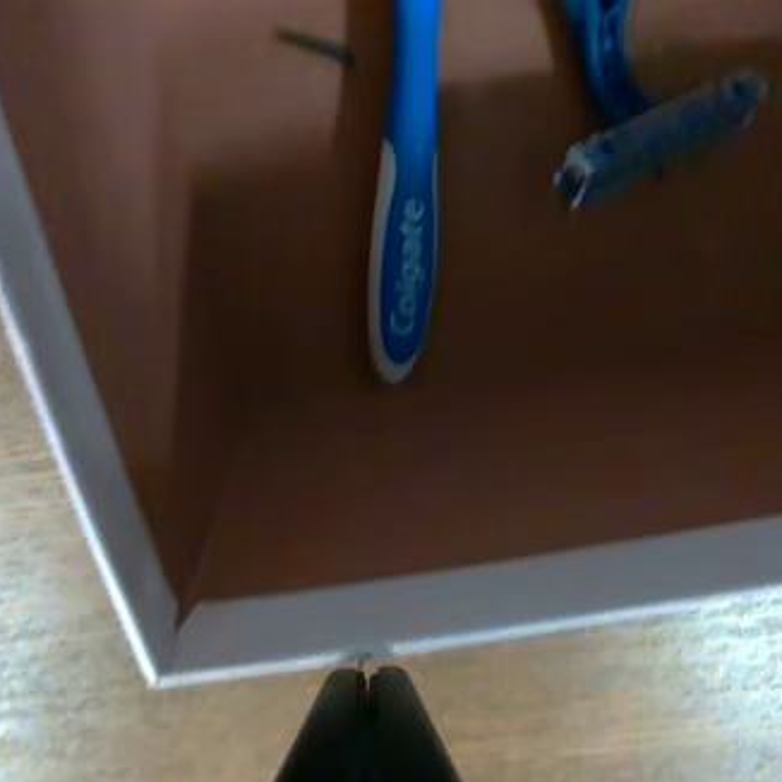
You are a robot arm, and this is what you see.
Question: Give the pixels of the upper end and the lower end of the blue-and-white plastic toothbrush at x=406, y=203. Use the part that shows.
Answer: x=421, y=0 and x=392, y=382

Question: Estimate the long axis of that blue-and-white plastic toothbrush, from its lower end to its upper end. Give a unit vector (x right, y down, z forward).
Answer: [0.07, -0.95, -0.30]

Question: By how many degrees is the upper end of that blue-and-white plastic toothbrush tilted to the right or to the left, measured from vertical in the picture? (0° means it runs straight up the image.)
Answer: 4 degrees right

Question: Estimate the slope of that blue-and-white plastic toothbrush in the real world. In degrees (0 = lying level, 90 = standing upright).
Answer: 2 degrees

